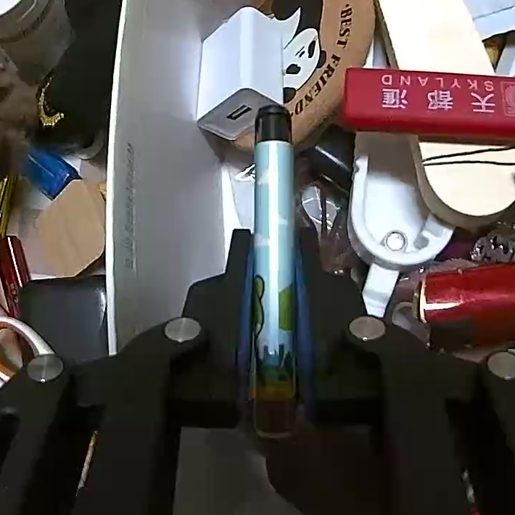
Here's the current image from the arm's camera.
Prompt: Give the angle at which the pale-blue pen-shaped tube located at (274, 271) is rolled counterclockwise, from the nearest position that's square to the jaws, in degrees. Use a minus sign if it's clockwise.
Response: 0

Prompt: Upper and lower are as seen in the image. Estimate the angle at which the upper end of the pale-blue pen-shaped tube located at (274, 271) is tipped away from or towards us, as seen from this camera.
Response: 1 degree away from us

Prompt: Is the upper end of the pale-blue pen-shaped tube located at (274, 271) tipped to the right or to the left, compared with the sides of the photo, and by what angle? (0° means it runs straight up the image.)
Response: 0 degrees

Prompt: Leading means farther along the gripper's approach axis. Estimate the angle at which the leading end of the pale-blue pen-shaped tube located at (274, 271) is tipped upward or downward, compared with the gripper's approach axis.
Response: 55 degrees upward

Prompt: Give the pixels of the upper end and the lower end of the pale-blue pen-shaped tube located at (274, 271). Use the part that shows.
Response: (273, 106) and (273, 435)

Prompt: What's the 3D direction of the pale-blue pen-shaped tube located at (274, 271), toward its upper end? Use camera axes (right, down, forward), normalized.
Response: x=0.01, y=-1.00, z=0.05

